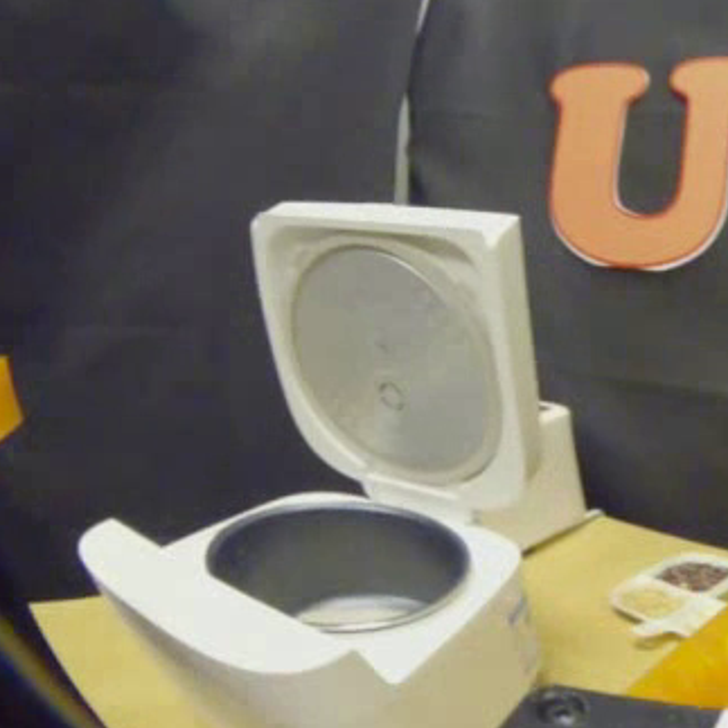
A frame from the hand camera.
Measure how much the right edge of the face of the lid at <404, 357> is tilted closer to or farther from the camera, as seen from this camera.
Closer by 39 degrees
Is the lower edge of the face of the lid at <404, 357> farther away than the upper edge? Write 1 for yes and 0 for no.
1
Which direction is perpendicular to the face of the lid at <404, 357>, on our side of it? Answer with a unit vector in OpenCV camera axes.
[-0.64, 0.29, -0.71]
